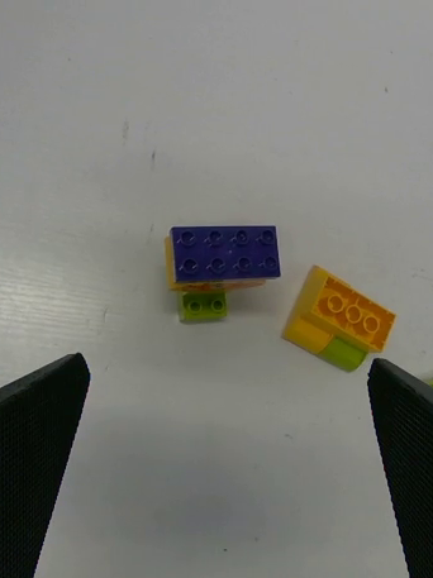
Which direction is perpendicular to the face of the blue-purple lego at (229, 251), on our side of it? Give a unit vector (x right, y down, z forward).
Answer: x=0.25, y=-0.10, z=-0.96
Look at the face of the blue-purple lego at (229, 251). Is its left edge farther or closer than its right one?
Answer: closer
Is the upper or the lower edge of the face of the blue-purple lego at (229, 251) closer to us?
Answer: the lower edge
